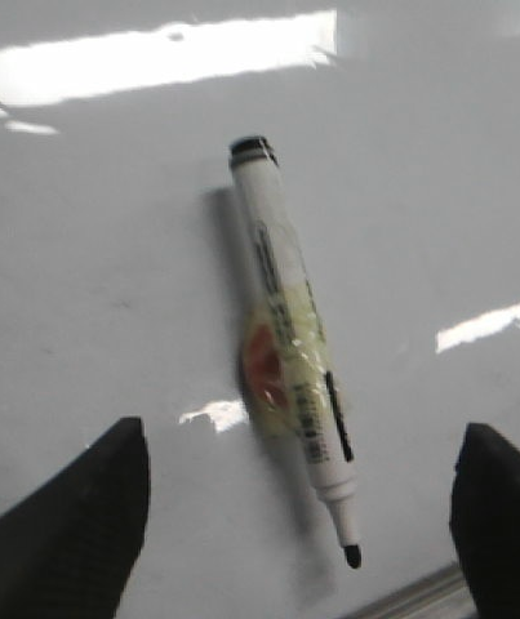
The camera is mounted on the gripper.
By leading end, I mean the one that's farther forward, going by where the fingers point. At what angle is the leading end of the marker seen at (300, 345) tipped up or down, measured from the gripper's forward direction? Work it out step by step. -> Ends: upper (247, 137); lower (356, 568)
Axis, lower to upper (right, down, forward): x=-0.23, y=-0.96, z=0.17
Fingers: x=0.05, y=-0.39, z=0.92
Result: up by 58°
